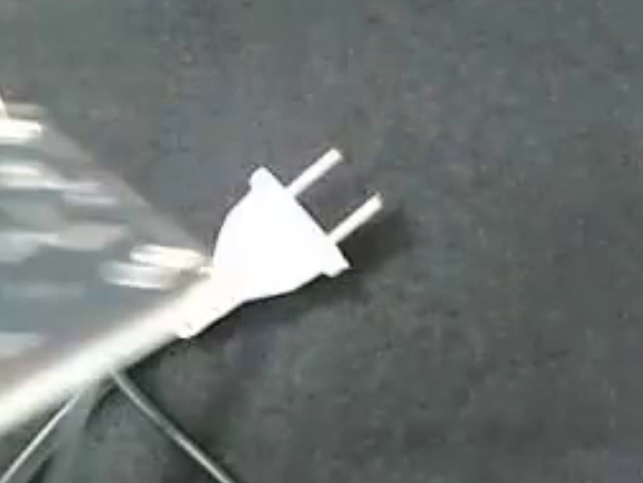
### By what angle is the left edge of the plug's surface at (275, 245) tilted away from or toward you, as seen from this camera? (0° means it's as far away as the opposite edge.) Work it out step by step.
Normal (right, down, forward): (-0.23, -0.38, -0.89)
Result: away from me by 17°

